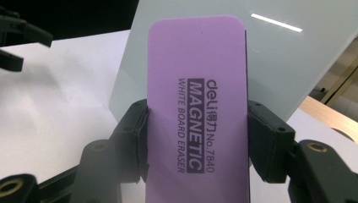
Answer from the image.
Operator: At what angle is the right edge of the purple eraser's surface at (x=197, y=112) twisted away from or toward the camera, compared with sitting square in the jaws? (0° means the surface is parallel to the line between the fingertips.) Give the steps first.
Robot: Normal (right, down, forward): (-0.14, -0.05, -0.99)
Line between the fingertips: (1.00, 0.01, 0.01)
Result: toward the camera by 9°
